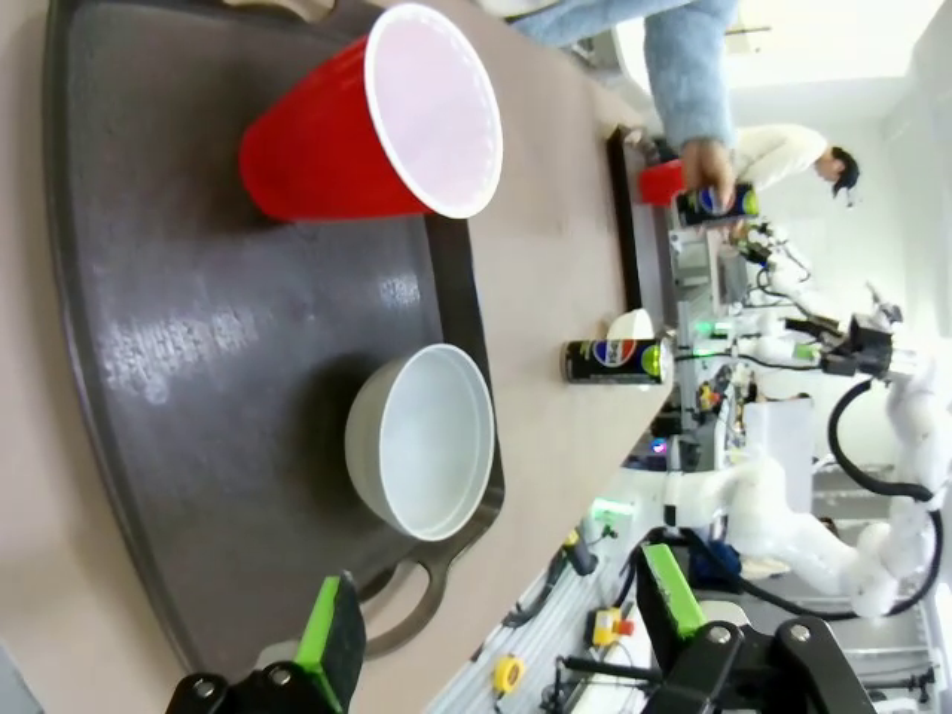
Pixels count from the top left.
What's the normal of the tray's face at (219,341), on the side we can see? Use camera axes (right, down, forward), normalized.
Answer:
x=0.85, y=-0.02, z=-0.52
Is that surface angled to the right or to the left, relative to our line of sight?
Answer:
To the right.
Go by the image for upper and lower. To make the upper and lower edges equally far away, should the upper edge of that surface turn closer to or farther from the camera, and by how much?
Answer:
Turn it closer to the camera by 3 deg.
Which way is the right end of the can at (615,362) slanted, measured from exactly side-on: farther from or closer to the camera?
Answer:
Closer to the camera.
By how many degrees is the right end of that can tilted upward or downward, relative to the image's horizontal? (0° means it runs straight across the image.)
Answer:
Upward by 1 deg.
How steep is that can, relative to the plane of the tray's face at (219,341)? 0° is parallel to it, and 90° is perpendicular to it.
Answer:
88 deg.
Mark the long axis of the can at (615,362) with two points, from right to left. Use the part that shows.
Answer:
(667,361) and (562,363)
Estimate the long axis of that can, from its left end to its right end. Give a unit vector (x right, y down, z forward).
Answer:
x=0.84, y=-0.02, z=-0.55
